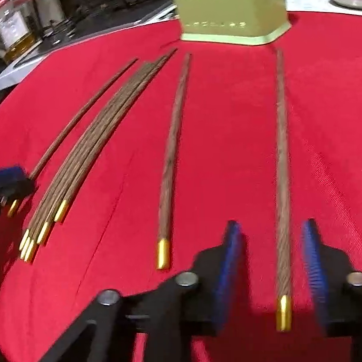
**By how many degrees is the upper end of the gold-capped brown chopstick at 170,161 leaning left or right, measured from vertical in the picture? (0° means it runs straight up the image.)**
right by 7 degrees

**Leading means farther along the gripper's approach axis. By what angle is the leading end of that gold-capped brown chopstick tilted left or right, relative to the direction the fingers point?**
left by 11 degrees

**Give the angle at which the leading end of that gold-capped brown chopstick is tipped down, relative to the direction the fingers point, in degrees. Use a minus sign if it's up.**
-34

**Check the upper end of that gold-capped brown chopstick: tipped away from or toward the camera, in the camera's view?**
away from the camera

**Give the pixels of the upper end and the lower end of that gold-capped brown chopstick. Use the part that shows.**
188,53 and 163,270

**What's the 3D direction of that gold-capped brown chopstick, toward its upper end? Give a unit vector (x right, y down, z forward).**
(0.05, -0.79, 0.61)

